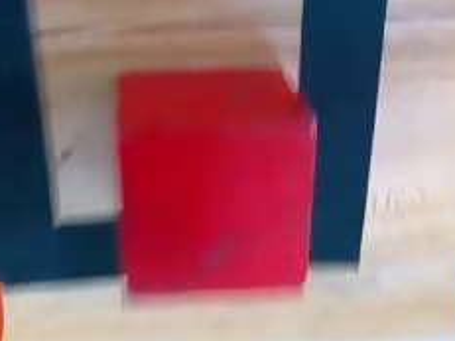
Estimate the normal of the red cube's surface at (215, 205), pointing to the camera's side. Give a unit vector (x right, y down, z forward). [0.09, 0.40, -0.91]
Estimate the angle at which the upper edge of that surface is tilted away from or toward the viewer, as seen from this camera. 26 degrees toward.
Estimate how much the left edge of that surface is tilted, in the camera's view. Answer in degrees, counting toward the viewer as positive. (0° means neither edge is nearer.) 5
